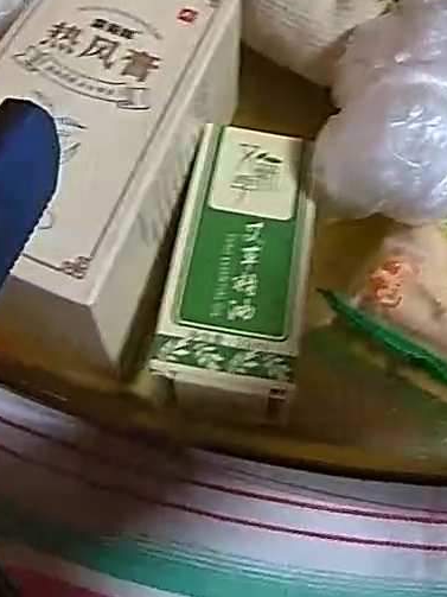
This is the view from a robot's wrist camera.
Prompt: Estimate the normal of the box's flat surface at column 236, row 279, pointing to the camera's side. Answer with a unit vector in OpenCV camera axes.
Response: (0.01, -0.40, -0.92)

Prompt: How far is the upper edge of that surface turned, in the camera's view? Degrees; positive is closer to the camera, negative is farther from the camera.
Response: -25

